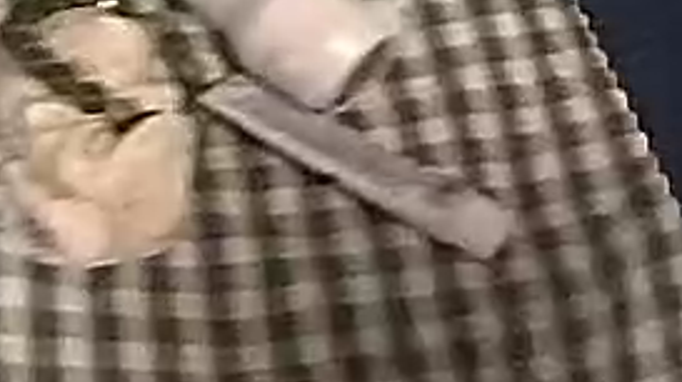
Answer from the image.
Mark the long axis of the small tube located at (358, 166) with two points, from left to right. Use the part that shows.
(210, 84) and (508, 242)
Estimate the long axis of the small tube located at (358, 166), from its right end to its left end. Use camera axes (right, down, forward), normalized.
[-0.84, -0.50, 0.20]
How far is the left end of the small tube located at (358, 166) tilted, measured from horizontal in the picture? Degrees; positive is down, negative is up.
-28
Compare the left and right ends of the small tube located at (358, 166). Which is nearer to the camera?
Right
